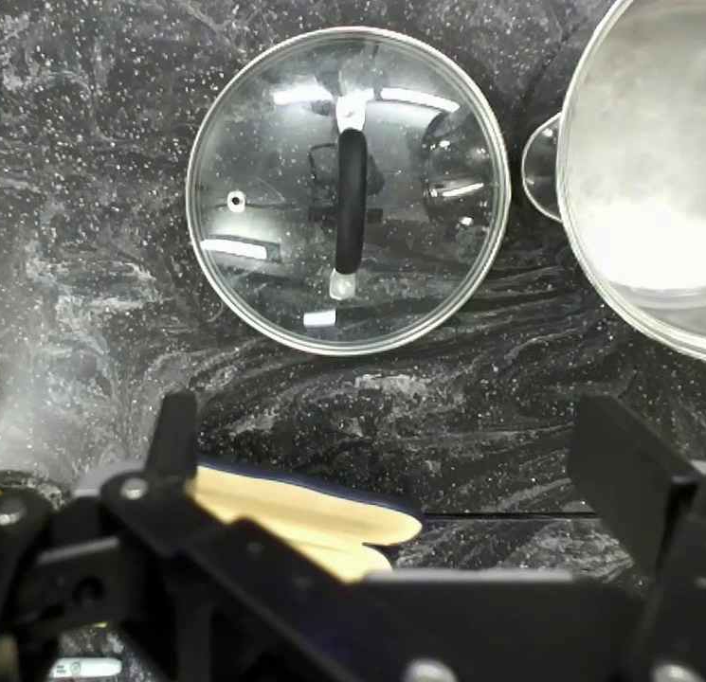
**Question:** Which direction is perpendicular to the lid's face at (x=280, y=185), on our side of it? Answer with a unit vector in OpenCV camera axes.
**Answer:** (0.05, 0.24, -0.97)

